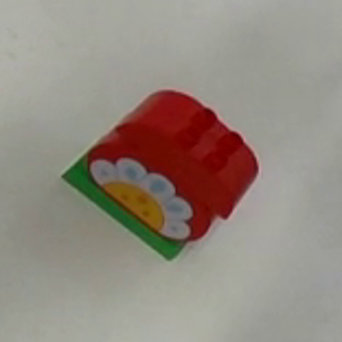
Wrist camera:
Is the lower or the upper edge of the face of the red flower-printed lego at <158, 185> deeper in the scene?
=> The lower edge.
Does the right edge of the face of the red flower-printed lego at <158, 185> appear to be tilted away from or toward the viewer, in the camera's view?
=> Toward the viewer.
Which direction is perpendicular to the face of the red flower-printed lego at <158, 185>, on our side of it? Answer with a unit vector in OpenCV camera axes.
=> x=-0.43, y=0.56, z=-0.71
